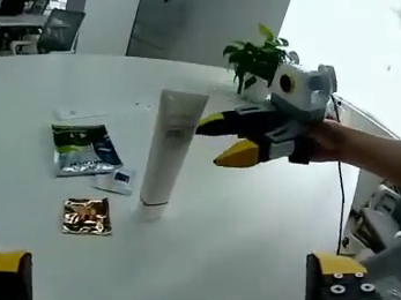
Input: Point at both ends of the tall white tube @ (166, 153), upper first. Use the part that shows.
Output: (186, 89) and (147, 218)
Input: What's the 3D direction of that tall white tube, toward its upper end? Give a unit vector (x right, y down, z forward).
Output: x=0.32, y=-0.84, z=-0.44
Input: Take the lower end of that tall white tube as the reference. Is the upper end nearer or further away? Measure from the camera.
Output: Nearer
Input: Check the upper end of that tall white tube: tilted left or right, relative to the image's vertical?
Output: Right
